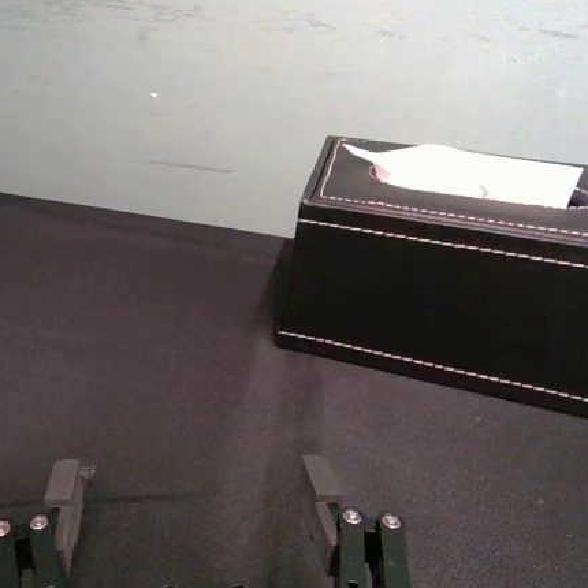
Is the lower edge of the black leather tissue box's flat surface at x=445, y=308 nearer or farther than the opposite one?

farther

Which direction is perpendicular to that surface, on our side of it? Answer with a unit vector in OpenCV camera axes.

x=-0.16, y=0.52, z=-0.84

